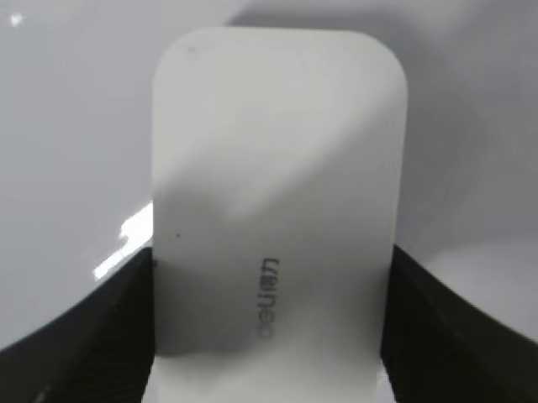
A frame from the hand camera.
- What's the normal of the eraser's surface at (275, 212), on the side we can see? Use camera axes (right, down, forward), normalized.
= [-0.03, 0.18, -0.98]
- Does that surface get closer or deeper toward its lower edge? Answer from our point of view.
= Deeper.
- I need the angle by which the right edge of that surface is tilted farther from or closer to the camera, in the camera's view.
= Closer by 1 degree.
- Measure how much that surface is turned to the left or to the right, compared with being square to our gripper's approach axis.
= Left by 3 degrees.
